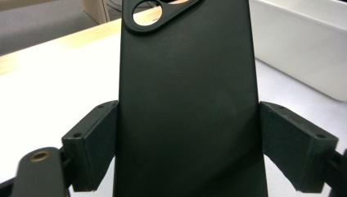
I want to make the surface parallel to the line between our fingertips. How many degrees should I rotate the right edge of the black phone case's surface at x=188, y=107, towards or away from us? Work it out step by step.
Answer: Normal (right, down, forward): x=-0.02, y=-0.10, z=-0.99
Line between the fingertips: x=1.00, y=0.00, z=0.00
Result: turn it 1° away from us
